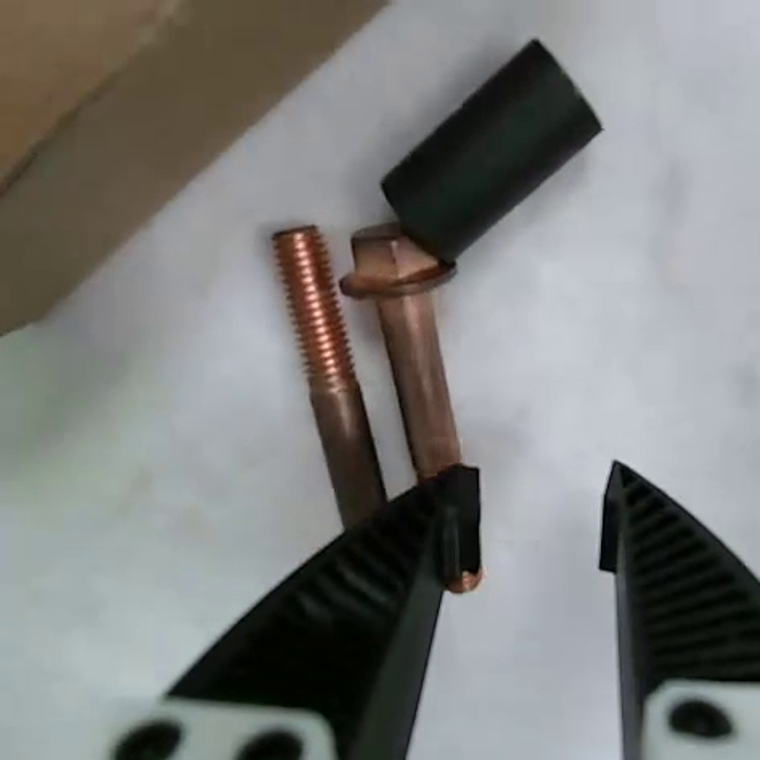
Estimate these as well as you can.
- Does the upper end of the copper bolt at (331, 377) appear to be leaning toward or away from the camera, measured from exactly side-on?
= Toward
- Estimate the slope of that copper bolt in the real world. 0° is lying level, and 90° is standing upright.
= 1°
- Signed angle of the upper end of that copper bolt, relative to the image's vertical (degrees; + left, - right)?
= 13
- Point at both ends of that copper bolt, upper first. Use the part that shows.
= (297, 228) and (365, 522)
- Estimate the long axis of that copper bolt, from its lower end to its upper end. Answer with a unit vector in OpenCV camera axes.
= (-0.20, -0.95, -0.24)
